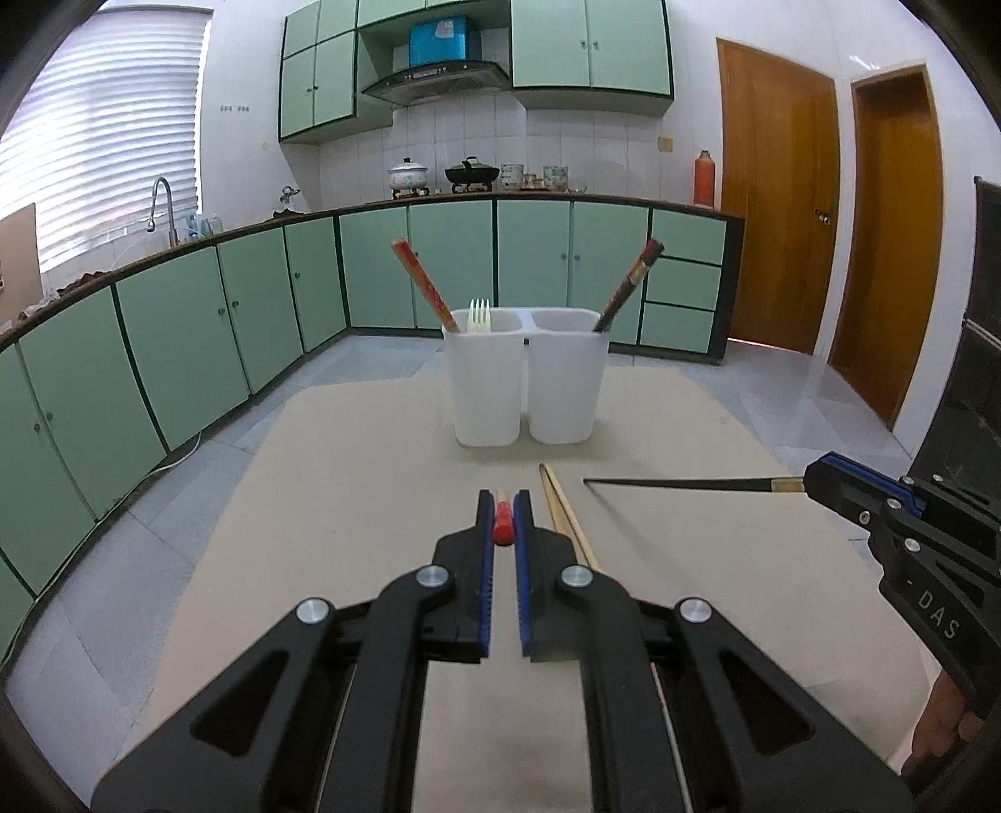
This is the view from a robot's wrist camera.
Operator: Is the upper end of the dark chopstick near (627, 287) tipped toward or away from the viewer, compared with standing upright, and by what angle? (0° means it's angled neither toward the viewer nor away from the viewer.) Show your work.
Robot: Ends: upper (659, 241); lower (595, 333)
Axis, lower to upper (right, down, forward): [0.31, -0.54, -0.78]
Up: [-0.02, -0.86, -0.50]
Result: toward the viewer by 18 degrees
